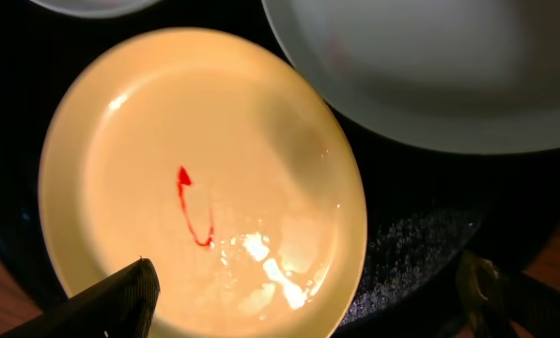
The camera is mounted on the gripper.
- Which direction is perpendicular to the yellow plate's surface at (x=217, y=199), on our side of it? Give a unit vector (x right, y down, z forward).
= [-0.30, 0.11, -0.95]
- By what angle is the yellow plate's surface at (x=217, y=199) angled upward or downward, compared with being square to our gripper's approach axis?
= 18° up
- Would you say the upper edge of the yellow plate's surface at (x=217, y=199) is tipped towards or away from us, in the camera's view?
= towards
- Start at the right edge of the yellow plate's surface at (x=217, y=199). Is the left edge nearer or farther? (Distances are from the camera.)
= farther
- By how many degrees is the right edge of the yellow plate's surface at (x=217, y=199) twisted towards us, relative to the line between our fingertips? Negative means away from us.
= 14
